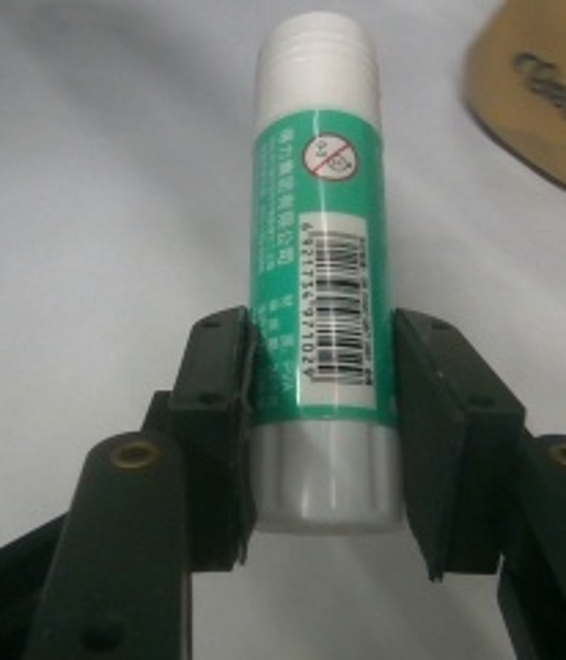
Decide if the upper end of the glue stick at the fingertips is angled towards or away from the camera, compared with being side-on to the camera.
away from the camera
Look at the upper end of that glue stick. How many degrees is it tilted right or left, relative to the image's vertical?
2 deg left
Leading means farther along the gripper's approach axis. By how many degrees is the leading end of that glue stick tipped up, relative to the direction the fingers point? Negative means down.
51
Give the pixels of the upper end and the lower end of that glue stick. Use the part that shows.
x=311, y=14 and x=327, y=532
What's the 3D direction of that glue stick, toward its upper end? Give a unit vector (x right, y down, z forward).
(0.00, -0.93, 0.36)
